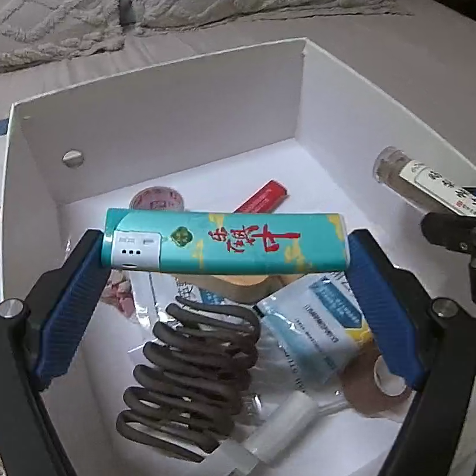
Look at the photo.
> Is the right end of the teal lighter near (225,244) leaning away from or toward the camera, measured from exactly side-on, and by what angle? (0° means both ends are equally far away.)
2° away from the camera
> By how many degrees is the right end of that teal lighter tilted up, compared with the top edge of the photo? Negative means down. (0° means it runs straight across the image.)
-2
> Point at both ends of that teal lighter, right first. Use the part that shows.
(350,244) and (101,236)
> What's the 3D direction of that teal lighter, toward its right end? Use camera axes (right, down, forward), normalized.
(1.00, 0.03, 0.06)
